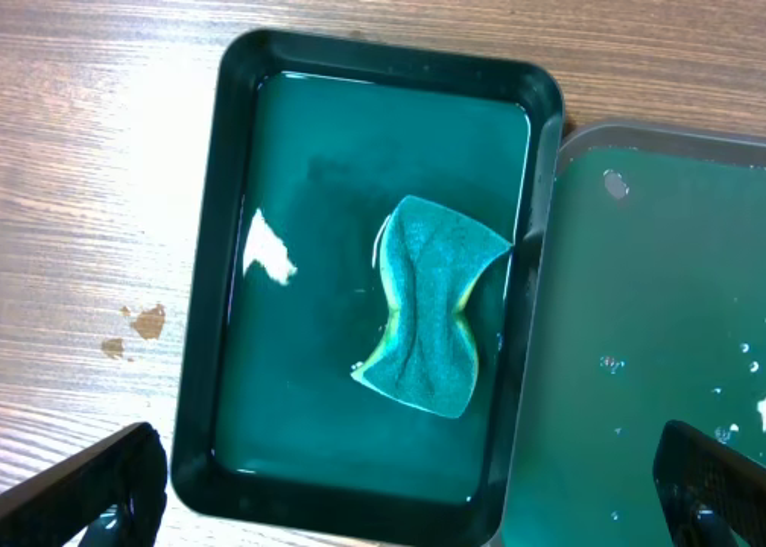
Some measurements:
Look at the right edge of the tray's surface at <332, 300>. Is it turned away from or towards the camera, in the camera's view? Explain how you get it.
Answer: Normal (right, down, forward): [-0.07, 0.03, -1.00]
Result: towards the camera
